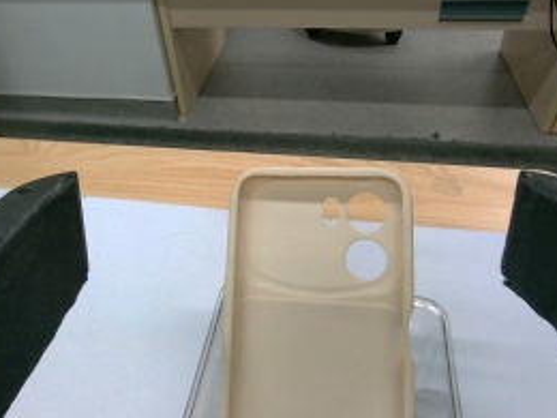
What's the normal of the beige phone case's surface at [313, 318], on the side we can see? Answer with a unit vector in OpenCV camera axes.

x=-0.08, y=-0.17, z=-0.98

